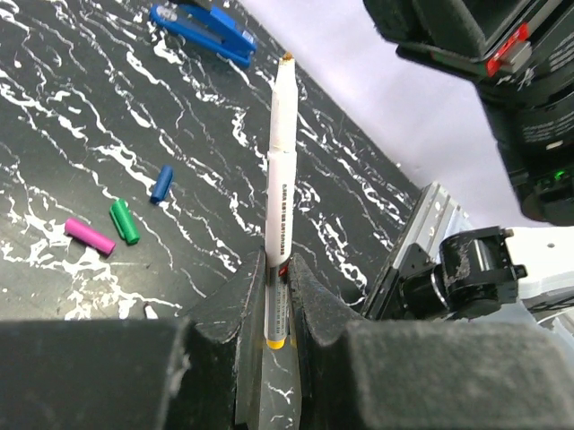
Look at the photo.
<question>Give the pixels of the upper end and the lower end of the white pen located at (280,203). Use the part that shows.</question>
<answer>(286,53) and (274,348)</answer>
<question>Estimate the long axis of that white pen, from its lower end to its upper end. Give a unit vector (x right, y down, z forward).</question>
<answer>(0.04, -0.90, -0.44)</answer>
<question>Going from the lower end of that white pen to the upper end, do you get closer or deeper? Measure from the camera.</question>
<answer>closer</answer>
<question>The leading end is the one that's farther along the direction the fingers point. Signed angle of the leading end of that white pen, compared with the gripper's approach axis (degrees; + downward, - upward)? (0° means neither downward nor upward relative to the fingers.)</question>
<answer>-66</answer>
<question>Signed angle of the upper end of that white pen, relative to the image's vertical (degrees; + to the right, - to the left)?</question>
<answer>2</answer>
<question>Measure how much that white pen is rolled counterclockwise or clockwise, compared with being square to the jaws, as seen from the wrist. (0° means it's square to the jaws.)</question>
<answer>2 deg clockwise</answer>
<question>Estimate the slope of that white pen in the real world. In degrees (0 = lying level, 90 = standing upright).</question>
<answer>49 deg</answer>
